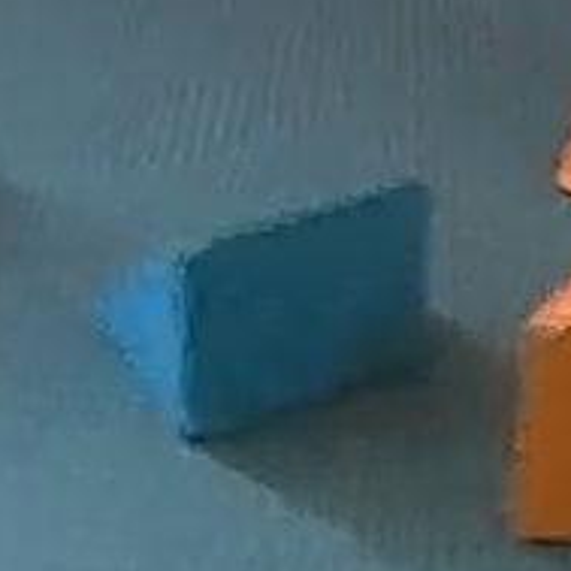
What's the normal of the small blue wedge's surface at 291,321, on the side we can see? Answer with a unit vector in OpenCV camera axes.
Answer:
[0.48, 0.52, -0.70]
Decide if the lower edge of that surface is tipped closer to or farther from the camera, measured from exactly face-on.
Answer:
farther
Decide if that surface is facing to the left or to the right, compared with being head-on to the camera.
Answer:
right
